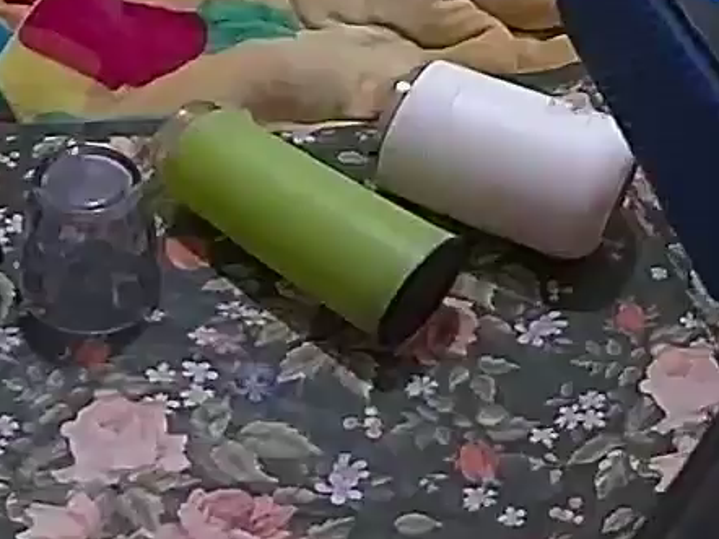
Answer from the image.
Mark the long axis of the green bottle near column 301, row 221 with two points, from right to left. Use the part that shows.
column 434, row 311 and column 172, row 125
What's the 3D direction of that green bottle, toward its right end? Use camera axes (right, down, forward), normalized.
[0.74, 0.56, -0.38]
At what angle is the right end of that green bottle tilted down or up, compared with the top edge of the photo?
Down by 35 degrees.
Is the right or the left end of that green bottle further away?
Left.
